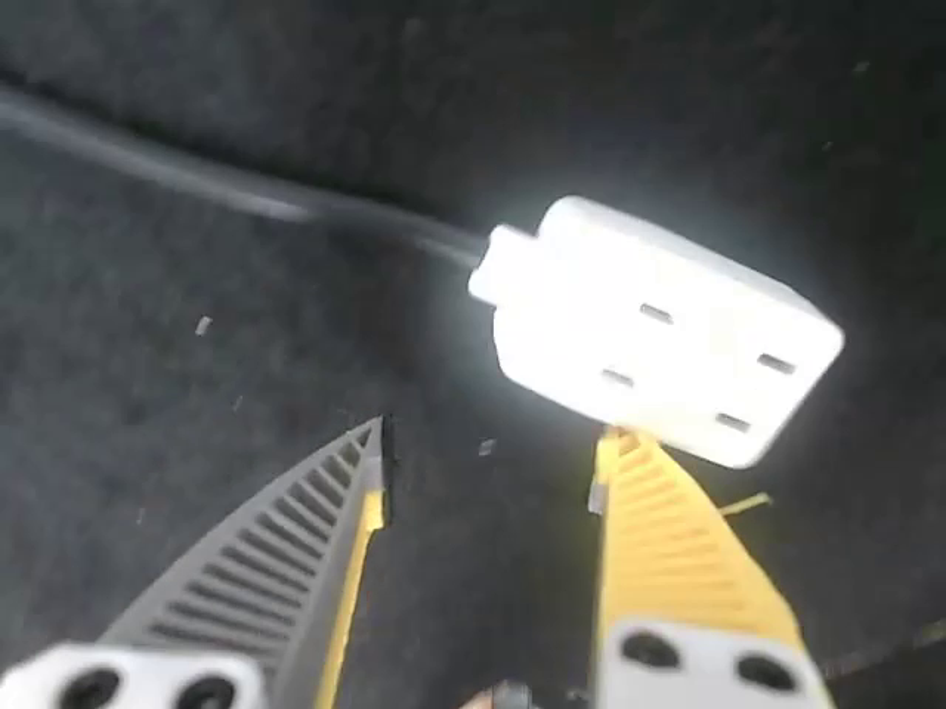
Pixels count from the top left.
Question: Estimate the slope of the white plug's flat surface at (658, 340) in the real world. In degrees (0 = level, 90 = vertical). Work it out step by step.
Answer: Normal (right, down, forward): x=-0.09, y=0.53, z=-0.84
Up: x=0.07, y=0.52, z=-0.85
Result: 9 deg

